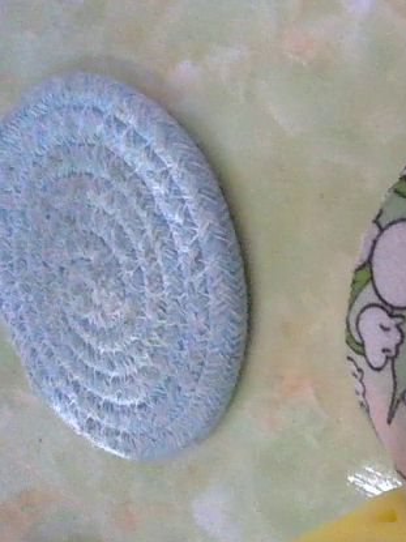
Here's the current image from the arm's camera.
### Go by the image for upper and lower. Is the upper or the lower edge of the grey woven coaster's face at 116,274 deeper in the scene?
Lower.

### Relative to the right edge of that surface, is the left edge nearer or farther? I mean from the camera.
Farther.

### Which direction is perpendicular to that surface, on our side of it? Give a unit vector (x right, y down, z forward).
[-0.75, 0.12, -0.65]

